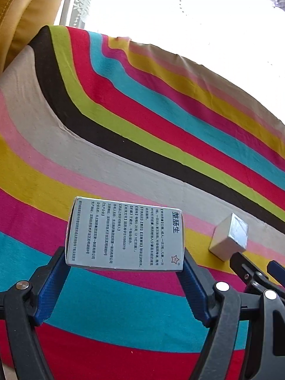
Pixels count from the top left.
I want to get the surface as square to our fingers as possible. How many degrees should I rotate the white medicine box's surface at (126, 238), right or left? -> Turn it 9 degrees left.
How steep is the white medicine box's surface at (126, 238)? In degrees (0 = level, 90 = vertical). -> 13 degrees.
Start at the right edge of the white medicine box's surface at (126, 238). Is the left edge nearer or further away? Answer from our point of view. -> Nearer.
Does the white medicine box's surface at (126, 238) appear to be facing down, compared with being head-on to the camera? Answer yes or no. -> No.
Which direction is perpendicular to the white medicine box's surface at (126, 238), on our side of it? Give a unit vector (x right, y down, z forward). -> [0.23, -0.43, -0.87]
